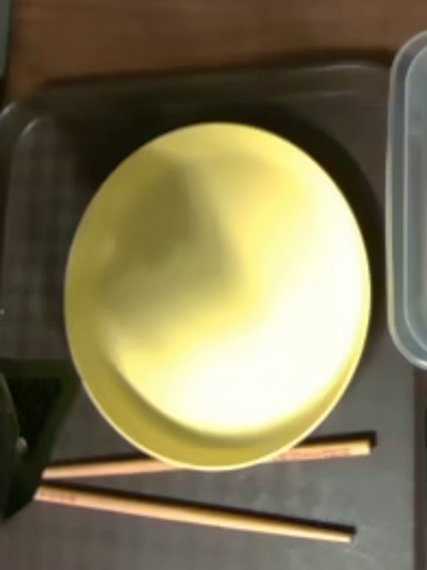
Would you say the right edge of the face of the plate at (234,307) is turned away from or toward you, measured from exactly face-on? Toward
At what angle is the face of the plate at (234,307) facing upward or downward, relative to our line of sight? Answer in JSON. {"direction": "down", "degrees": 2}
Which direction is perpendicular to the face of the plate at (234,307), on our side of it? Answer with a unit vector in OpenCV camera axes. x=-0.48, y=0.01, z=-0.87
